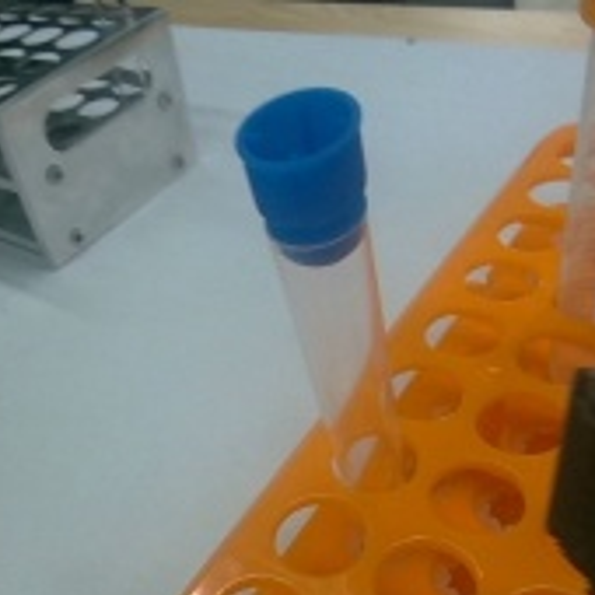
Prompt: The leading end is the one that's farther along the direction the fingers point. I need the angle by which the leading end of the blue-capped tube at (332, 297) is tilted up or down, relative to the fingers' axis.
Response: down by 52 deg

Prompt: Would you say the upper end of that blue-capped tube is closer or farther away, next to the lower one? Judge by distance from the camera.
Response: closer

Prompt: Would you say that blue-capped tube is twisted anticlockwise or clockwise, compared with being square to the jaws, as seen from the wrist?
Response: anticlockwise

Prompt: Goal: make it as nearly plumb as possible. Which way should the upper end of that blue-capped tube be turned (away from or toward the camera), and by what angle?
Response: turn it away from the camera by 11 deg

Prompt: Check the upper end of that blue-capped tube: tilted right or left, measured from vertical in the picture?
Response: left

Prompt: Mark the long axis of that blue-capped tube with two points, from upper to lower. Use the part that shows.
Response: (286, 94) and (375, 490)

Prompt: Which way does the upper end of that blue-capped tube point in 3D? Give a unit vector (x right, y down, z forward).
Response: [-0.19, -0.65, -0.73]

